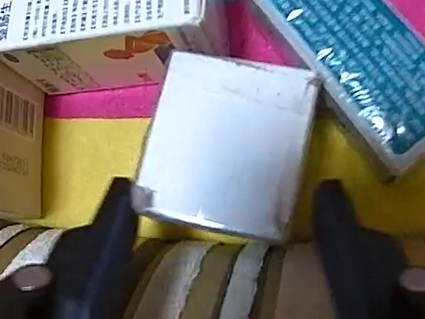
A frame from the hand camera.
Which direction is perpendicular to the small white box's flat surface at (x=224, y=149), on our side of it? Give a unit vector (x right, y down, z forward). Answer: [-0.13, -0.23, -0.96]
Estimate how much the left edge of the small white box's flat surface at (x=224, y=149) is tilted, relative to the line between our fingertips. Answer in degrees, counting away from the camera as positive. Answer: 6
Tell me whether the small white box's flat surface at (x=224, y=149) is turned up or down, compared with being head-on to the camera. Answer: up
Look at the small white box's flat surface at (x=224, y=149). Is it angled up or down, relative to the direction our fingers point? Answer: up
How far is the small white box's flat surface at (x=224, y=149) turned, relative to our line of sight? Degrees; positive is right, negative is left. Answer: -7
